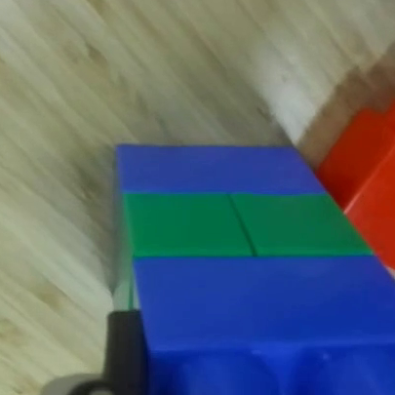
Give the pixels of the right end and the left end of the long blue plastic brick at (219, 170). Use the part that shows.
(324, 171) and (116, 168)
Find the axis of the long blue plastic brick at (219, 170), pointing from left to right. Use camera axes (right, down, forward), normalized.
x=1.00, y=0.02, z=0.09
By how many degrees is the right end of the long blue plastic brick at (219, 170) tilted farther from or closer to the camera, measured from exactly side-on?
farther by 7 degrees
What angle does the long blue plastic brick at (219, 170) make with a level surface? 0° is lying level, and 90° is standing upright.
3 degrees
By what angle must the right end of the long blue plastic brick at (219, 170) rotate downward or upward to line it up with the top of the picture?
turn it up by 1 degree
